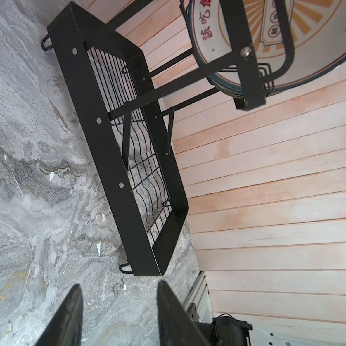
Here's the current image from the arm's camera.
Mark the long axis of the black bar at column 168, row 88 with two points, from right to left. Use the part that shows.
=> column 244, row 53 and column 108, row 117
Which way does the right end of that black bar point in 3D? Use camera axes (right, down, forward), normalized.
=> (0.94, -0.21, -0.29)
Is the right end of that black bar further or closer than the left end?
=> closer
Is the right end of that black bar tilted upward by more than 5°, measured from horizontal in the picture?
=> yes
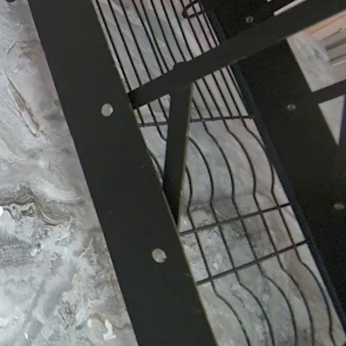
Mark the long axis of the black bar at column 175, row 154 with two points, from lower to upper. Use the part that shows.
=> column 170, row 221 and column 181, row 85
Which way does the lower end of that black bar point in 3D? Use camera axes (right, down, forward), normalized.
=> (-0.07, 0.99, 0.08)
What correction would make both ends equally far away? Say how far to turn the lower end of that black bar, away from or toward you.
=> turn it 3° toward me
